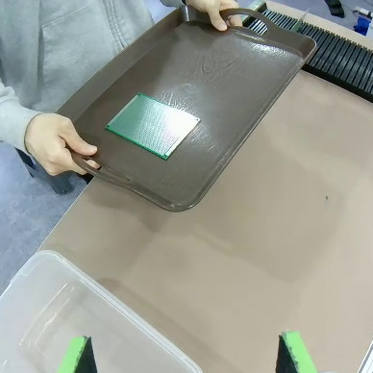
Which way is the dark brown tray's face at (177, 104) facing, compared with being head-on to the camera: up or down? up
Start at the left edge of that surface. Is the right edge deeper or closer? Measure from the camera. closer
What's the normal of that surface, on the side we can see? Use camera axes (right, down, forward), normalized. (-0.16, -0.51, -0.85)
